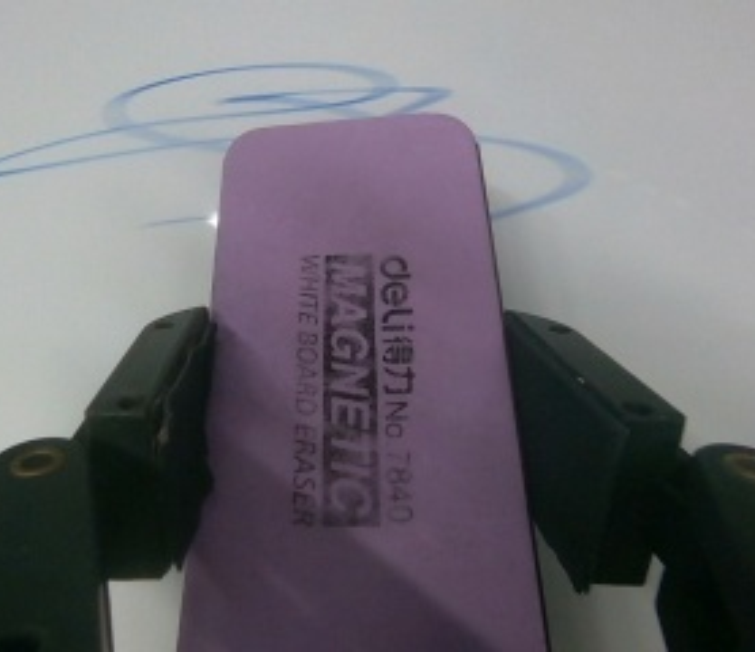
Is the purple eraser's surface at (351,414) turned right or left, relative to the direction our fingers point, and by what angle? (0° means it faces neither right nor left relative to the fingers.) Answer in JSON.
{"direction": "left", "degrees": 9}
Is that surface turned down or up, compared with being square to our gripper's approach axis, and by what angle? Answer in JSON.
{"direction": "up", "degrees": 39}
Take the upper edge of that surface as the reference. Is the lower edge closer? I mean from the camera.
Yes
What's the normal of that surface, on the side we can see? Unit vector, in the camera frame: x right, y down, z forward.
(0.01, -0.35, -0.94)
